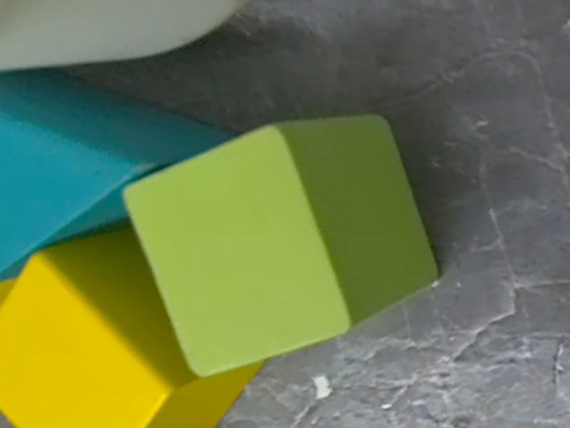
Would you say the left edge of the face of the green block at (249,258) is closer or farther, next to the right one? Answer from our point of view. Farther.
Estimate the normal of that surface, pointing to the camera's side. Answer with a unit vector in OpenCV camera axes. [-0.56, 0.17, -0.81]
